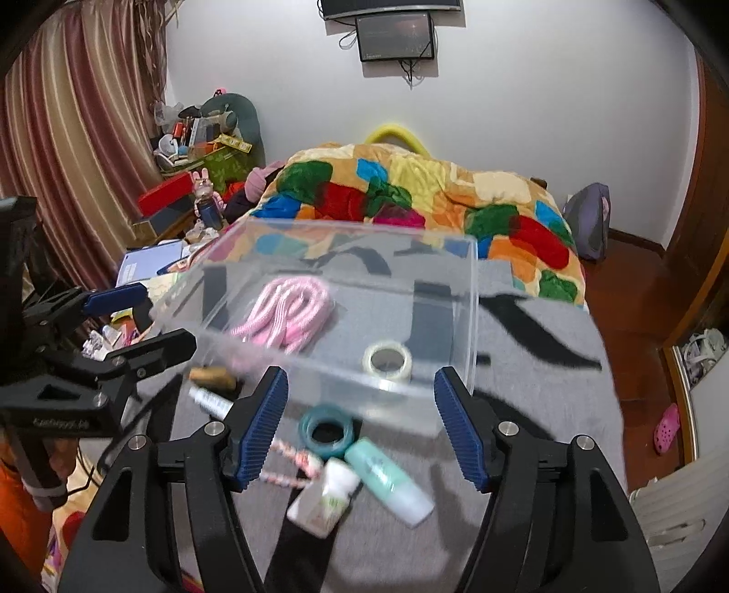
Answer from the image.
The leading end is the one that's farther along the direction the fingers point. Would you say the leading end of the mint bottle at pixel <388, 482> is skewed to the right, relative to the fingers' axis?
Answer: no
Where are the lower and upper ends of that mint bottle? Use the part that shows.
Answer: <424, 520> and <354, 442>
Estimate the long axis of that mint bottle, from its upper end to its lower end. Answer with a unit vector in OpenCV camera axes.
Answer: [0.61, 0.52, -0.59]
